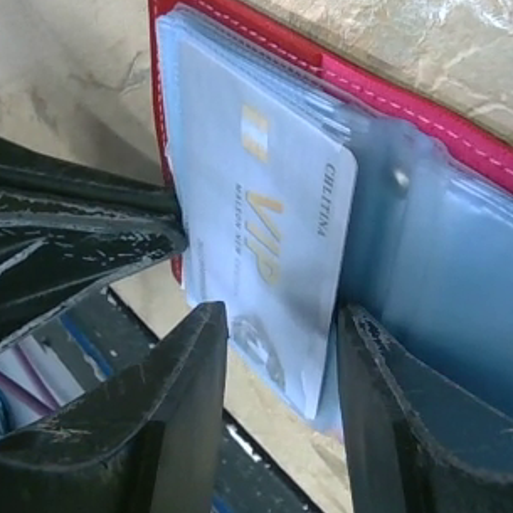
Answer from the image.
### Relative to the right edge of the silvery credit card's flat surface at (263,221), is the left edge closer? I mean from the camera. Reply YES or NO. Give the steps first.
Normal (right, down, forward): [-0.76, 0.42, -0.50]
Result: NO

